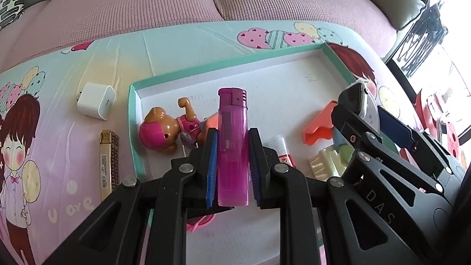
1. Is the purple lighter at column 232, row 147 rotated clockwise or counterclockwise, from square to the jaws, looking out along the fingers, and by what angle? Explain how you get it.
Ends: upper column 231, row 87; lower column 234, row 206
Axis, lower to upper (right, down, forward): [-0.03, -0.99, 0.15]
Fingers: [-0.04, -0.49, 0.87]
Result: 2° counterclockwise
